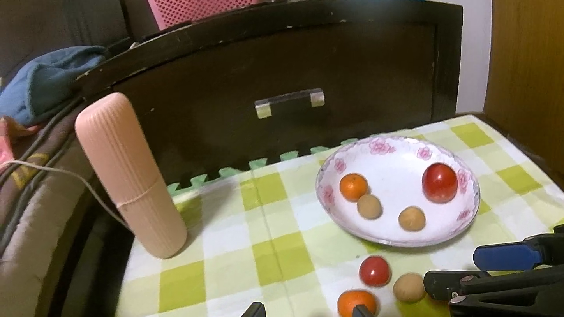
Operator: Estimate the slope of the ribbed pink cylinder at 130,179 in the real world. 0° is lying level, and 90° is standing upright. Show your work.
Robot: Ends: lower 175,253; upper 94,102
Axis, upper to lower (right, down, forward): [0.16, 0.84, 0.52]
Up: [-0.20, -0.80, -0.56]
Result: 86 degrees
